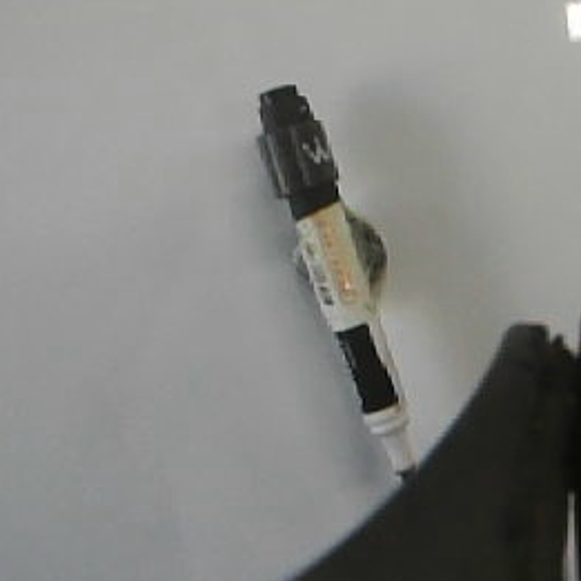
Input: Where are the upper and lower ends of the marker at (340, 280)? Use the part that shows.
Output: (273, 88) and (408, 475)
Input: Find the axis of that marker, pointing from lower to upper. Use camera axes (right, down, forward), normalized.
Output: x=-0.33, y=-0.93, z=-0.12
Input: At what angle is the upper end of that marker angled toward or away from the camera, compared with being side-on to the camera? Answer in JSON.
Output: {"direction": "toward", "degrees": 8}
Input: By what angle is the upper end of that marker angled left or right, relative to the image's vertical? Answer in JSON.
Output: {"direction": "left", "degrees": 19}
